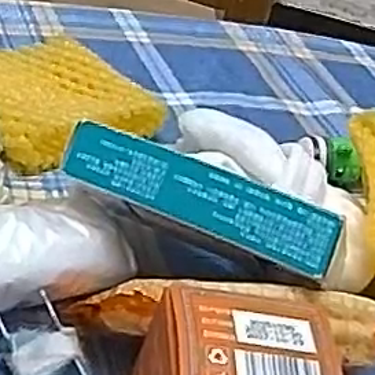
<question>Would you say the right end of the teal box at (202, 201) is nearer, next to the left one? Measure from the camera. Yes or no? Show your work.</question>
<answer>Ends: right (335, 260); left (67, 146)
Axis, left to right (right, down, forward): [0.89, 0.35, -0.29]
Result: yes</answer>
